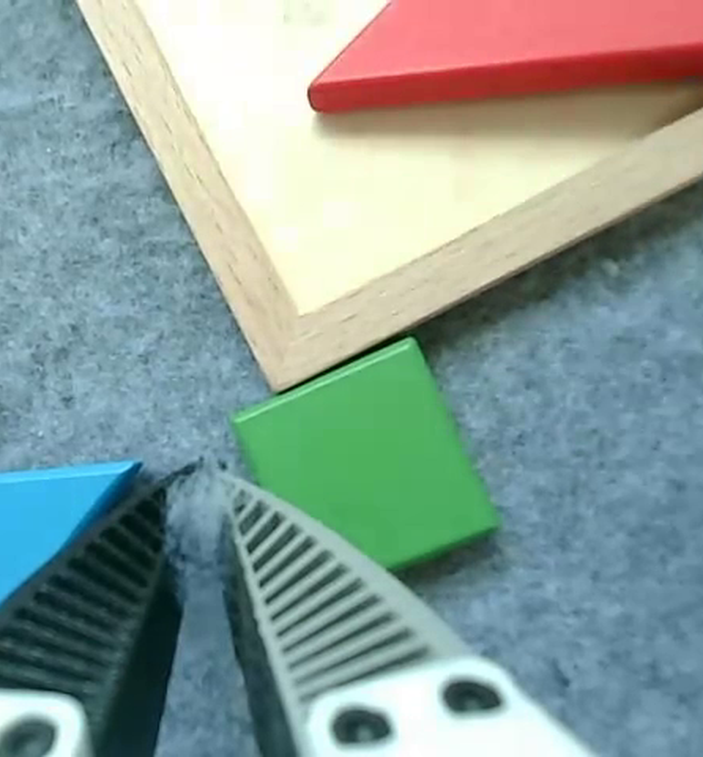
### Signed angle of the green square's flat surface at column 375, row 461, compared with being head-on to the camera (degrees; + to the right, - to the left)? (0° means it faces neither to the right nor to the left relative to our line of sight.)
0

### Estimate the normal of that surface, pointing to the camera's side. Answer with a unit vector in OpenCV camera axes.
(-0.03, -0.06, -1.00)

